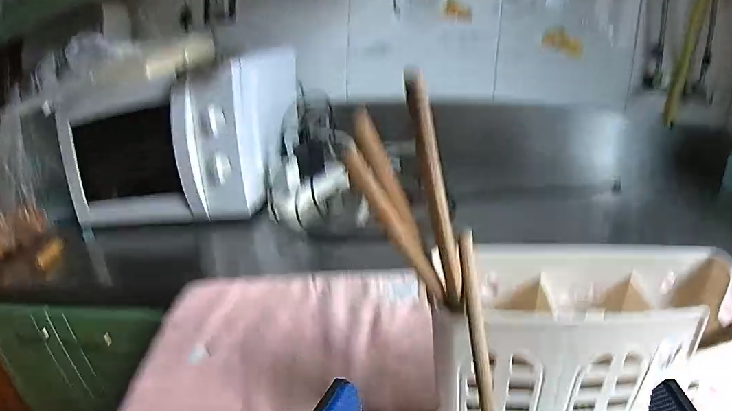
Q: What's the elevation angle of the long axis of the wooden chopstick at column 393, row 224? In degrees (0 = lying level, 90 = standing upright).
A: 62 degrees.
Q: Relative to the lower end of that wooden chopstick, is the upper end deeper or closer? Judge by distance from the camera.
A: Closer.
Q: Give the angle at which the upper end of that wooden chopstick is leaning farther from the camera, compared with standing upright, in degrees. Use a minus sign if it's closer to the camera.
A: -13
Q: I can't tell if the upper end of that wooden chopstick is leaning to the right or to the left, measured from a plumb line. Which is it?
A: Left.
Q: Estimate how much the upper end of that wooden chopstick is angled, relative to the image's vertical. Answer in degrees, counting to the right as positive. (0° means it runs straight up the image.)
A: -34
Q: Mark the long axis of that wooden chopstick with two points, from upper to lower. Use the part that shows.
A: column 343, row 147 and column 446, row 300
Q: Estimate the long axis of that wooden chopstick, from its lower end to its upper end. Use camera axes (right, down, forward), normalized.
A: [-0.50, -0.71, -0.50]
